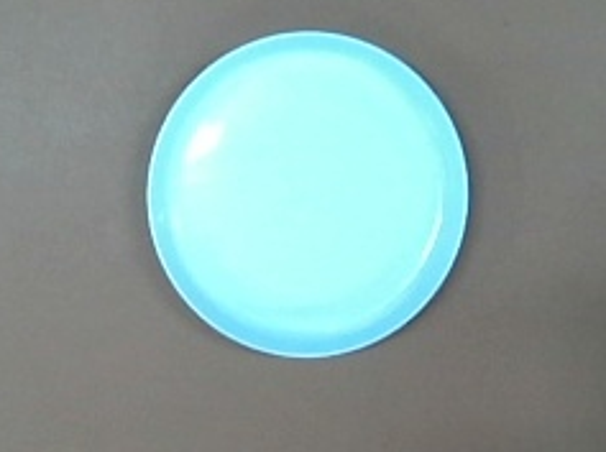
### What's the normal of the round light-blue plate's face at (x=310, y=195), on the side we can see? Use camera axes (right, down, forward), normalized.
[-0.01, 0.05, -1.00]

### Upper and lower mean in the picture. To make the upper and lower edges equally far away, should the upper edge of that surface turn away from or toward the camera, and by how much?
Turn it away from the camera by 1°.

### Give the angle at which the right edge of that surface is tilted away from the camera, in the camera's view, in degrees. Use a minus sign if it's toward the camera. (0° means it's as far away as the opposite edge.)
0

